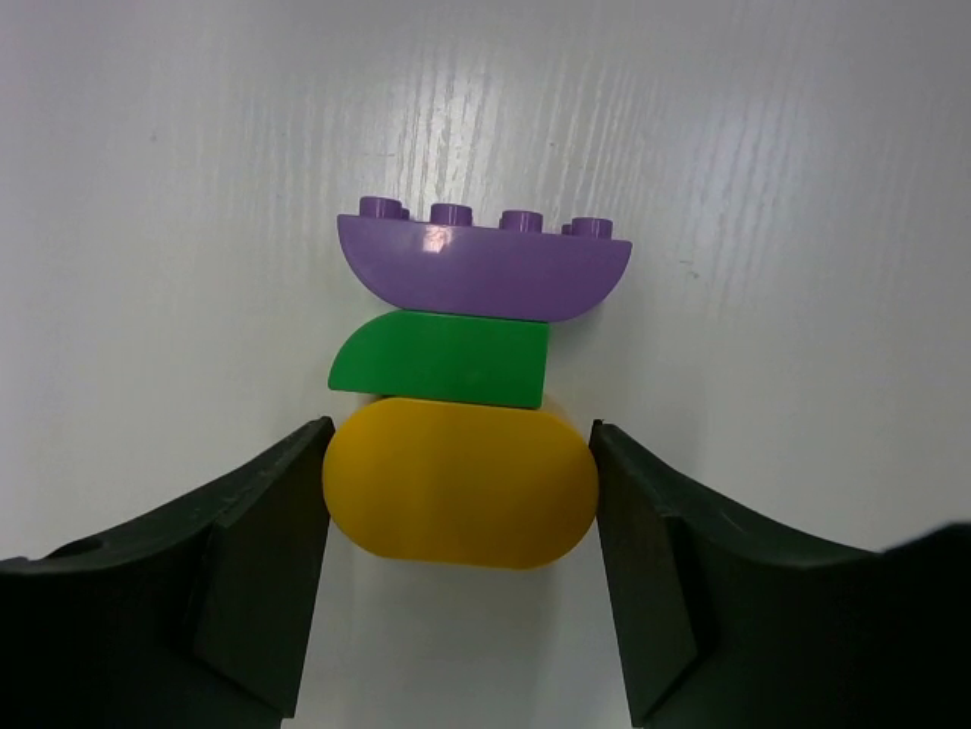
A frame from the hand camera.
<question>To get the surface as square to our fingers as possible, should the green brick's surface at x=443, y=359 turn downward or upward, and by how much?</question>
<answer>turn it down by 40 degrees</answer>
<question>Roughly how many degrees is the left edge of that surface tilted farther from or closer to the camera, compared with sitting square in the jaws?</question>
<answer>closer by 1 degree</answer>
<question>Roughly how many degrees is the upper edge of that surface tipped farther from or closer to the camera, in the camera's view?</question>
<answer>closer by 9 degrees</answer>
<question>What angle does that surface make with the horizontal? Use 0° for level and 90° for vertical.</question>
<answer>2 degrees</answer>
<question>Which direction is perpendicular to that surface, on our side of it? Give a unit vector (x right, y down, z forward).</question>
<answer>[0.02, 0.16, -0.99]</answer>
